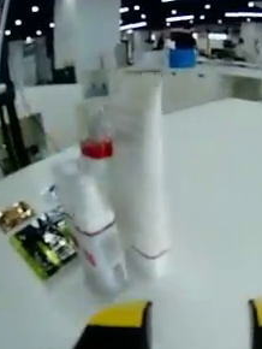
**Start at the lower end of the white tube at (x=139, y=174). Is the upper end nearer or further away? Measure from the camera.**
Nearer.

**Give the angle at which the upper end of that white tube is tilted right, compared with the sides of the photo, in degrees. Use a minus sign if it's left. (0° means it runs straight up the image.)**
-5

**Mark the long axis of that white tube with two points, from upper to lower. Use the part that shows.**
(x=133, y=71) and (x=152, y=276)

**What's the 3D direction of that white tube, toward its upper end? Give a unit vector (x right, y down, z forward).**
x=-0.10, y=-0.89, z=-0.45

